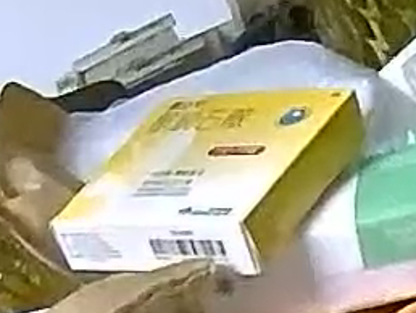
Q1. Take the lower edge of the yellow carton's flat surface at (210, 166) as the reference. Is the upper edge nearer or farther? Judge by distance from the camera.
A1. farther

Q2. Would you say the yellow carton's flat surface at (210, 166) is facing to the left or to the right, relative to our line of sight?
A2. left

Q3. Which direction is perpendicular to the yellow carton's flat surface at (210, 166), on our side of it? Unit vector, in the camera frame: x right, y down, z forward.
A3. [-0.34, -0.82, -0.46]

